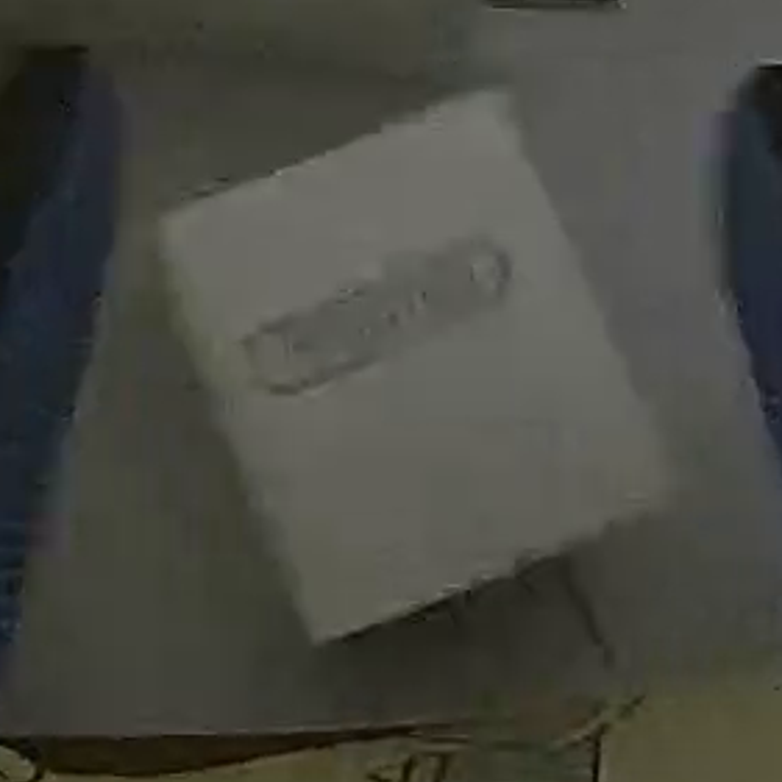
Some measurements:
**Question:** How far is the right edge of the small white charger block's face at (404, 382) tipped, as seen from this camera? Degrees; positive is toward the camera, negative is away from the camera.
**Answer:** -2

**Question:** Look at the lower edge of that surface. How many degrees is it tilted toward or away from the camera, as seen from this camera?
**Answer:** 2 deg toward.

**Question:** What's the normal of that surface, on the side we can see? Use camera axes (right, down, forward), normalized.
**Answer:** [0.03, -0.03, -1.00]

